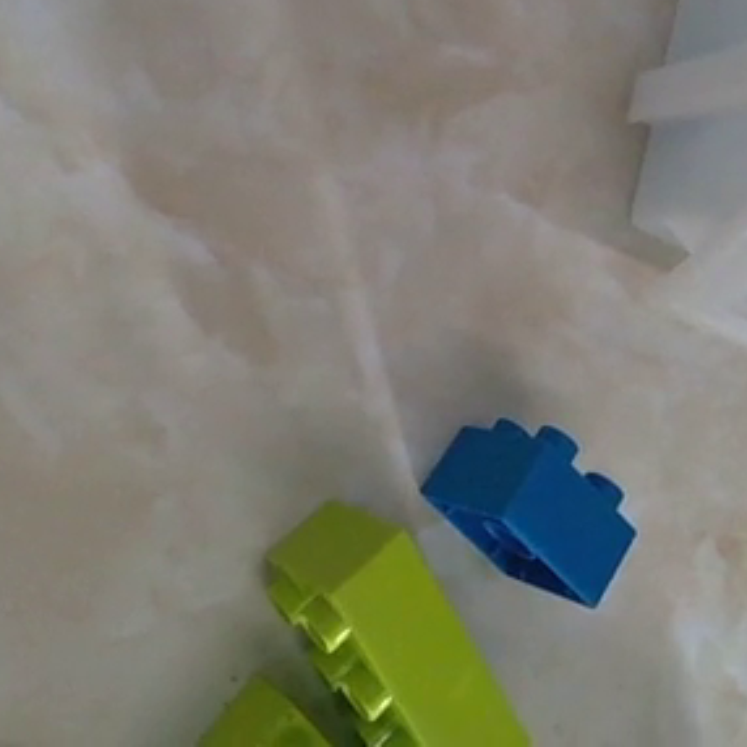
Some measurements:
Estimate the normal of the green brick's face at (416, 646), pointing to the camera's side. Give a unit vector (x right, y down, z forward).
(0.46, 0.06, -0.89)

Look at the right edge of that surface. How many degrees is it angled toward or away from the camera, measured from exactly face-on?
30° away from the camera

